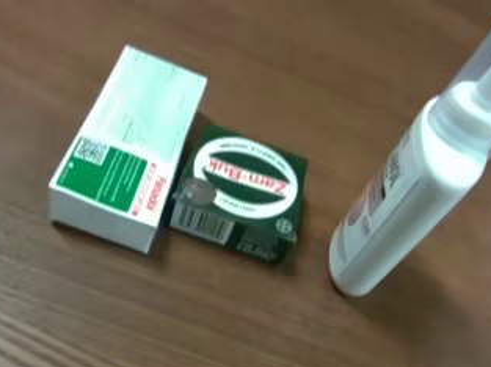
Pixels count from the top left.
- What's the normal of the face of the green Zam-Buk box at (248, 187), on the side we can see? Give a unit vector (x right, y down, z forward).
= x=0.25, y=-0.67, z=-0.70
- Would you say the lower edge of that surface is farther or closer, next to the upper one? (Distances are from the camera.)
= closer
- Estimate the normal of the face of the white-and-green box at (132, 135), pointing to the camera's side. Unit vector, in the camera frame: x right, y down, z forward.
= x=0.31, y=-0.66, z=-0.68
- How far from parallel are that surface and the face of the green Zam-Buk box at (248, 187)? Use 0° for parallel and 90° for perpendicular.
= 4°
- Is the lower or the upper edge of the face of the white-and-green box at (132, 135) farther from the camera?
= upper
